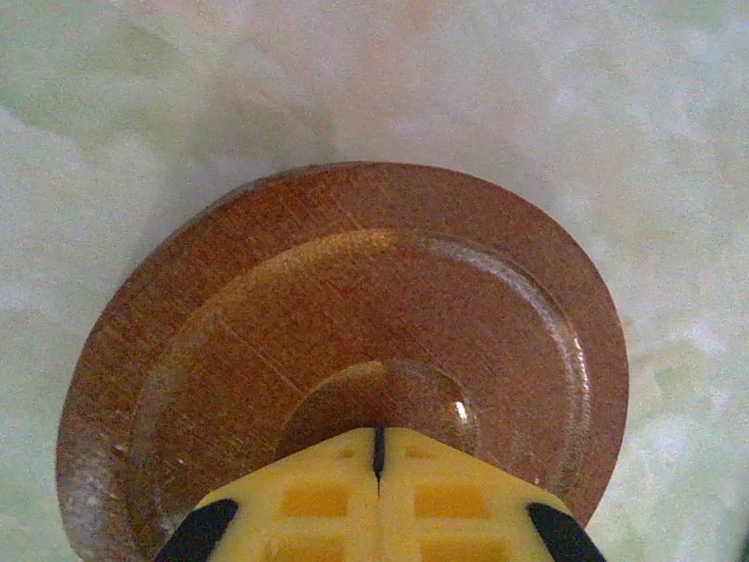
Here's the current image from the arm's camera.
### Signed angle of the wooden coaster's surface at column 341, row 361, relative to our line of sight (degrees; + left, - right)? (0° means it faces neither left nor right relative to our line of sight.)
-12

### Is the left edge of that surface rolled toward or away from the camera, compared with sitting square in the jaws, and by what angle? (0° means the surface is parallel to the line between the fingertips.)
Toward by 16°.

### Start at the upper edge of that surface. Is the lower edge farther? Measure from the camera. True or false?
True.

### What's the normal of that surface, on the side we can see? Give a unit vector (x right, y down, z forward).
(0.25, 0.25, -0.93)

